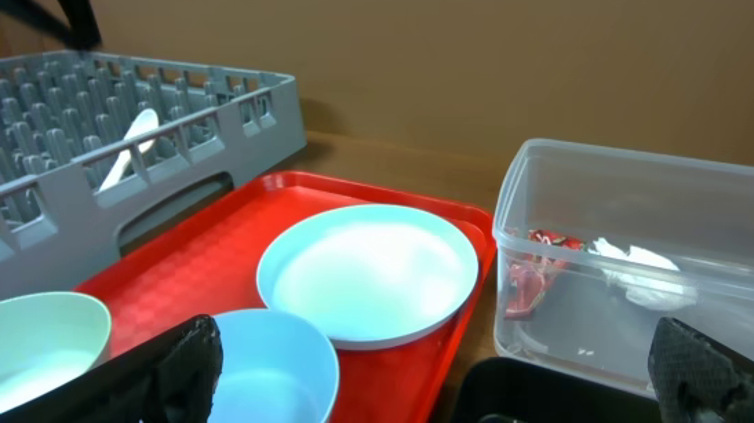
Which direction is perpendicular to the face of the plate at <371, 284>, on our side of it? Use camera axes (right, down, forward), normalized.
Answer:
x=-0.04, y=-0.85, z=-0.53
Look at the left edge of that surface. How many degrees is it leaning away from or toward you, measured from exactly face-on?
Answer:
away by 5 deg
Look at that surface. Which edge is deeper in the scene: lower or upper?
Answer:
upper
